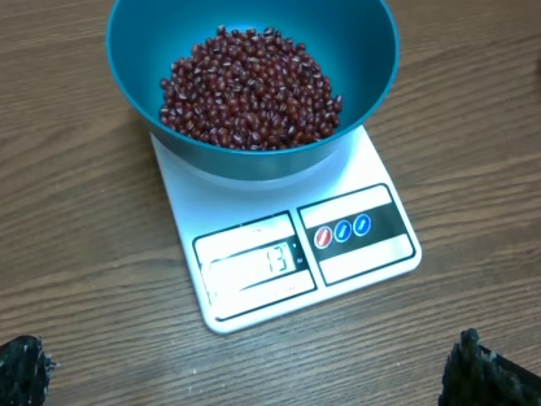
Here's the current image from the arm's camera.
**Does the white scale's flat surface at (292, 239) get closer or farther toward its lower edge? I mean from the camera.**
closer

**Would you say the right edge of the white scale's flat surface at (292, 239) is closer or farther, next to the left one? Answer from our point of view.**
farther

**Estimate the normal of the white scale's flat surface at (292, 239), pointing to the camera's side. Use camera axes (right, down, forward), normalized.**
(0.12, -0.34, -0.93)

